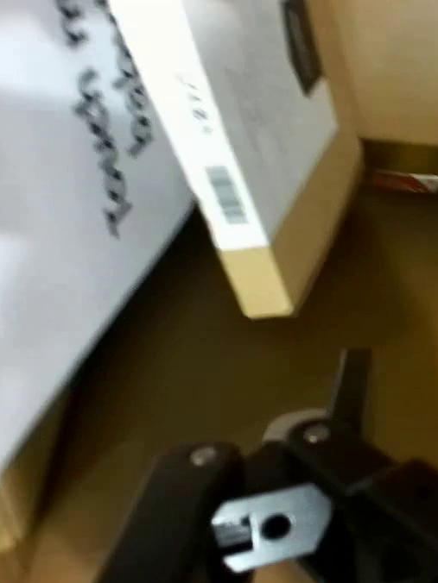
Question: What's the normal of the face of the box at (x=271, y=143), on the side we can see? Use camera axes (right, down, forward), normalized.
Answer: [0.86, 0.02, -0.51]

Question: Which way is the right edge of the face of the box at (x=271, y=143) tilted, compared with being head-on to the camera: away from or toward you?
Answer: away from me

